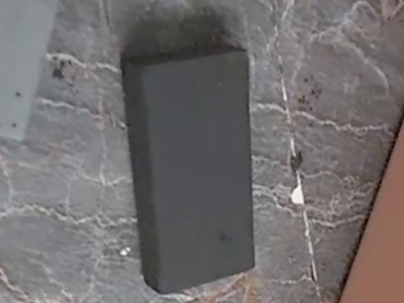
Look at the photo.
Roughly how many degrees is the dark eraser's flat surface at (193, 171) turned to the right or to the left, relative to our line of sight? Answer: right by 30 degrees
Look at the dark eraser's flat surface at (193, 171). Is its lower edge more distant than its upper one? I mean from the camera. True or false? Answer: true
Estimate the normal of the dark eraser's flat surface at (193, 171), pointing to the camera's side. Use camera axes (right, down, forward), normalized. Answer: x=0.50, y=0.12, z=-0.86
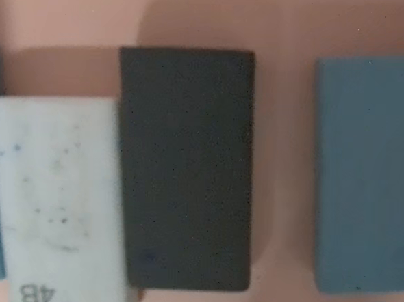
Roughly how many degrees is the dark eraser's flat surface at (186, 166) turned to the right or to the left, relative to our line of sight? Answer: left by 7 degrees
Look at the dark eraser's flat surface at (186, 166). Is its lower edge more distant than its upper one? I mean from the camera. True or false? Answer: true
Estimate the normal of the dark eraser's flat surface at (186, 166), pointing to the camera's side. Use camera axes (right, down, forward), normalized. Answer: x=-0.10, y=0.22, z=-0.97
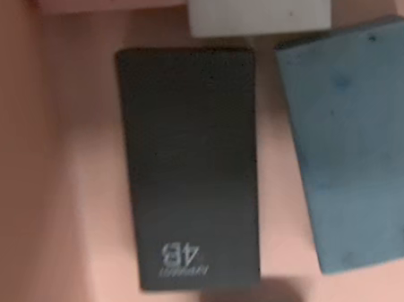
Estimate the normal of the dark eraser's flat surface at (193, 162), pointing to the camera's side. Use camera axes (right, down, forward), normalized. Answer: x=-0.04, y=0.31, z=-0.95
